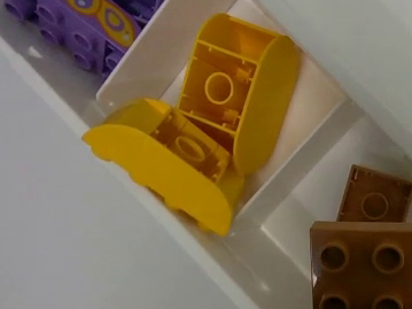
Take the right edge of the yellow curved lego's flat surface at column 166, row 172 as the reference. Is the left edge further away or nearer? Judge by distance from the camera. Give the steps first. Normal (right, down, forward): [-0.25, 0.41, -0.88]
Result: Further away.
